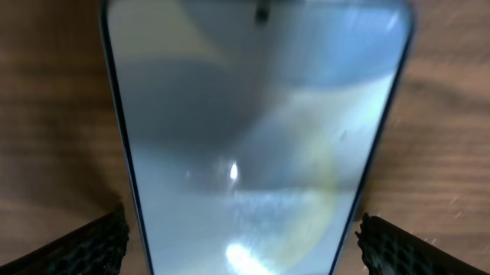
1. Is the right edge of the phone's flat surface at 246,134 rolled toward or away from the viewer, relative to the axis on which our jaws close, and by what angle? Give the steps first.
Normal (right, down, forward): x=0.03, y=0.44, z=-0.90
Line between the fingertips: x=1.00, y=0.01, z=0.00
Result: away by 2 degrees
